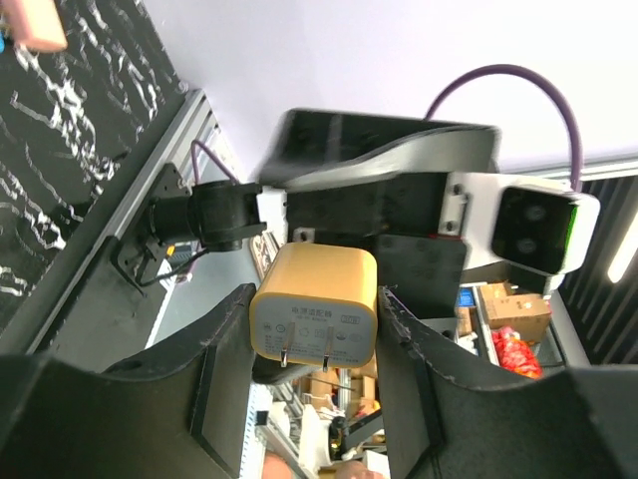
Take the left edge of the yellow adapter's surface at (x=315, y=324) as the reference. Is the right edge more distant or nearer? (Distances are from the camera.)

nearer

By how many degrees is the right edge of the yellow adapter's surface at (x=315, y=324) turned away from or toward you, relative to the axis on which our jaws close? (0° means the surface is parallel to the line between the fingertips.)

toward by 7 degrees

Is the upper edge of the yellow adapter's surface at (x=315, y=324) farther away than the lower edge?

no

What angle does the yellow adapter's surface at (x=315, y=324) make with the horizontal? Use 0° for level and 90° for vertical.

88 degrees

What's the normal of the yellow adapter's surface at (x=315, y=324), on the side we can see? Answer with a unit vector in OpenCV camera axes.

[-0.12, 0.35, -0.93]

